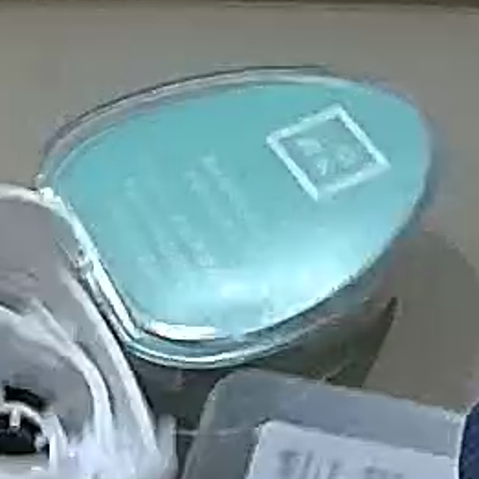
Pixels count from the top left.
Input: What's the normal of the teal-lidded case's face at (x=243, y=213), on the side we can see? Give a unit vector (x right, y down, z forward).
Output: x=0.01, y=-0.52, z=-0.85
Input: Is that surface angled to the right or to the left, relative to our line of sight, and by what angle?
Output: 1 degree right.
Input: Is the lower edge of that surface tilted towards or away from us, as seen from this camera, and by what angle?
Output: 33 degrees towards.
